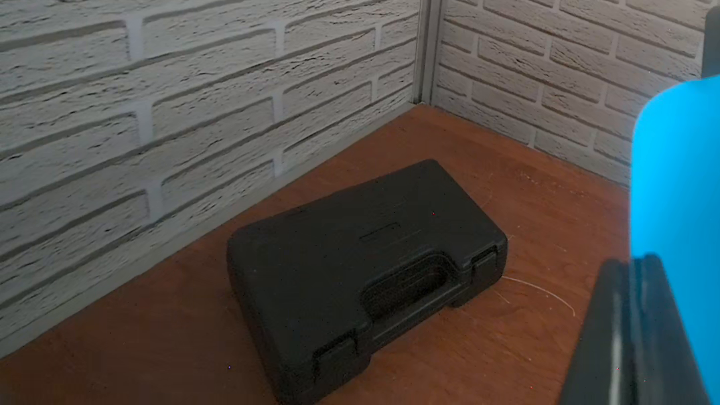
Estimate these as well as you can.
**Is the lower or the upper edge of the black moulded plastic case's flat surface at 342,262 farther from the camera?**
The upper edge.

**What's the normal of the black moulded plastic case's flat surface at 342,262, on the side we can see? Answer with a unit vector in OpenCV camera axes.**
[-0.03, -0.75, -0.66]

